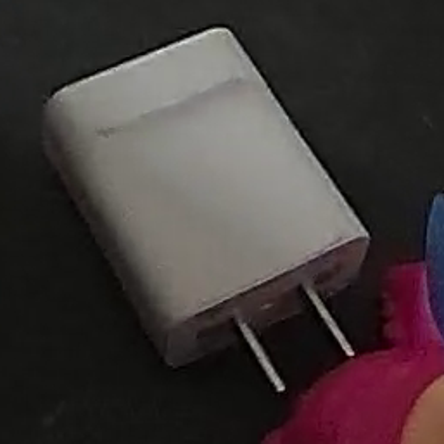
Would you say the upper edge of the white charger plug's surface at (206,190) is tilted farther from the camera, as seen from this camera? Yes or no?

yes

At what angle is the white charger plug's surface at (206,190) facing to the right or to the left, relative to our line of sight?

right by 3°

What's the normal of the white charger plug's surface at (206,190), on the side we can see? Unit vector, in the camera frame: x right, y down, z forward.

x=0.06, y=-0.45, z=-0.89

